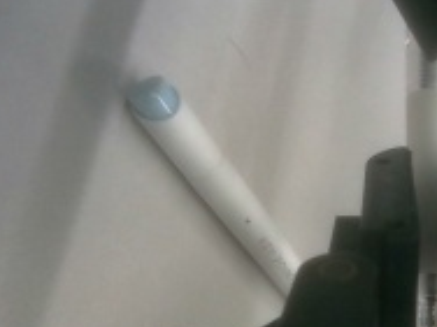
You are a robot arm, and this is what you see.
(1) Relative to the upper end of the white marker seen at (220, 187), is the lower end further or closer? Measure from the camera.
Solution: Further.
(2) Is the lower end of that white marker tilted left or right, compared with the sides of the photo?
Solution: Right.
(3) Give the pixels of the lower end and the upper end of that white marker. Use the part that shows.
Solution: (297, 285) and (139, 82)
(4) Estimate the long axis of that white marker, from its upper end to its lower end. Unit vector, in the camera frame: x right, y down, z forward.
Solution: x=0.48, y=0.68, z=0.55
